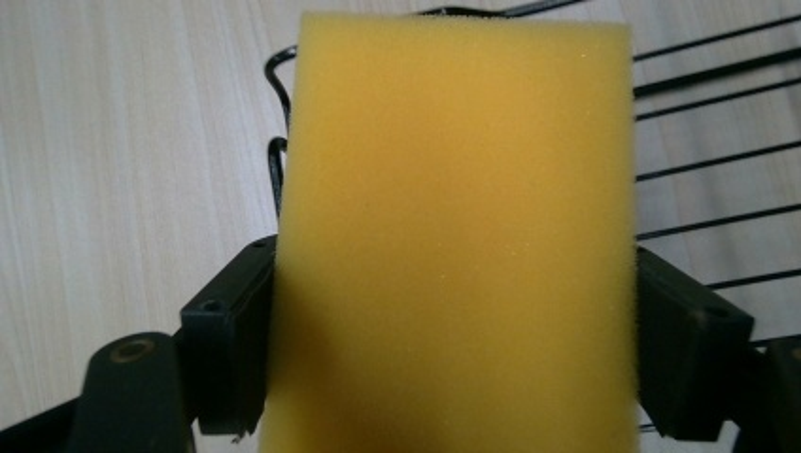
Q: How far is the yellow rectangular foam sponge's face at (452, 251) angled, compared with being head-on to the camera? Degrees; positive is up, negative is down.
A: 2
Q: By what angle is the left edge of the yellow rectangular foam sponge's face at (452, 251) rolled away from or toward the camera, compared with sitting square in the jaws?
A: away by 1 deg
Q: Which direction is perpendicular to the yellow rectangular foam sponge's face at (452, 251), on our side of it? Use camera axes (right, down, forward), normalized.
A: [-0.01, -0.09, -1.00]
